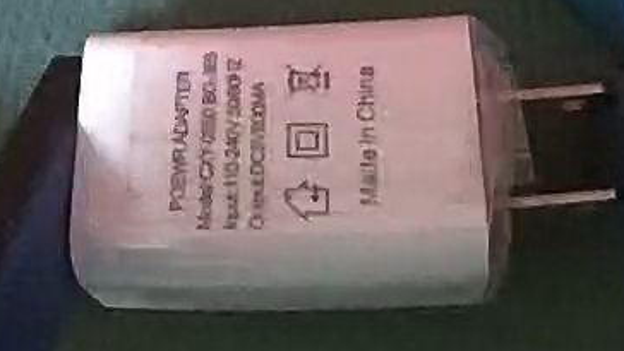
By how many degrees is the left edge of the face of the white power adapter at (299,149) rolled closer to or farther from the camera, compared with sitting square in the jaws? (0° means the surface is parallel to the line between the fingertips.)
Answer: Farther by 3 degrees.
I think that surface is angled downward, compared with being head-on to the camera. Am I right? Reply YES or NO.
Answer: NO
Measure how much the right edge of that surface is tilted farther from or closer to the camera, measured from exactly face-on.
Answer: Closer by 6 degrees.
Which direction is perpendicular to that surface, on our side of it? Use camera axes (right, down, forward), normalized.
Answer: x=-0.09, y=-0.26, z=-0.96
